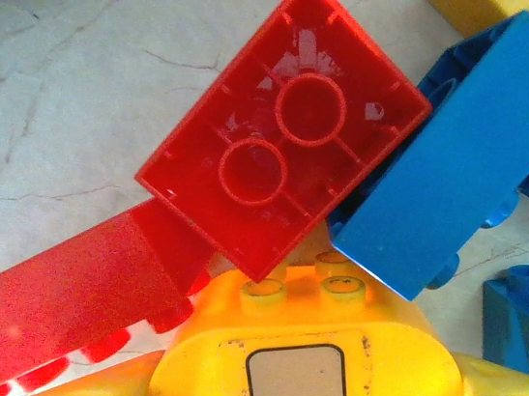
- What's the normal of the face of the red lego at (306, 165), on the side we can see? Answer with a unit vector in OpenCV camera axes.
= [-0.09, 0.16, -0.98]
